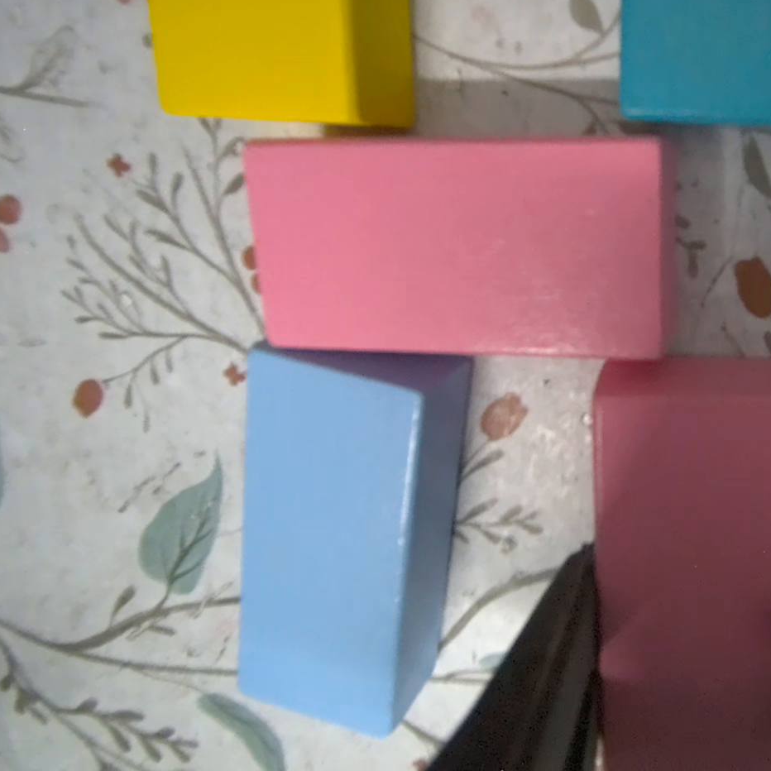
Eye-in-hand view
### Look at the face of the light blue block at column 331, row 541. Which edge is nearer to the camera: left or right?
Right

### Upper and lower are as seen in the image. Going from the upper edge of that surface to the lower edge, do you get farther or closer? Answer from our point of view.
Farther

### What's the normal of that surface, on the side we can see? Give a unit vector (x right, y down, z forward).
x=-0.56, y=0.33, z=-0.76

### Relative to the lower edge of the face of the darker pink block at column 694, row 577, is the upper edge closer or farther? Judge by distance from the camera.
Closer

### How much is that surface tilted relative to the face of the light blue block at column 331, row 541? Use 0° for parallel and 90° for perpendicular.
3°

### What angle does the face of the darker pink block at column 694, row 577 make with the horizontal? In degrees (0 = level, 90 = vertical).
4°

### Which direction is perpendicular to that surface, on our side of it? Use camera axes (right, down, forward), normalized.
x=-0.51, y=0.33, z=-0.79

